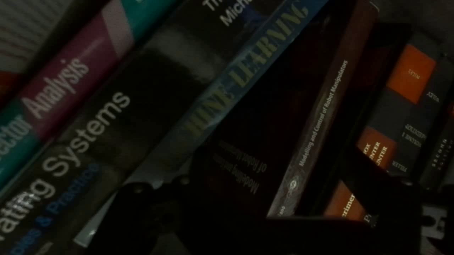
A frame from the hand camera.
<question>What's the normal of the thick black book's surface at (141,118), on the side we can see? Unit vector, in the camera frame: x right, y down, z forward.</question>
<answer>x=0.26, y=0.10, z=-0.96</answer>
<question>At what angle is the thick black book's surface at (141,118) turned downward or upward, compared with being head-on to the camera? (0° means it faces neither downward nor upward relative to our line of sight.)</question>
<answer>4° down</answer>
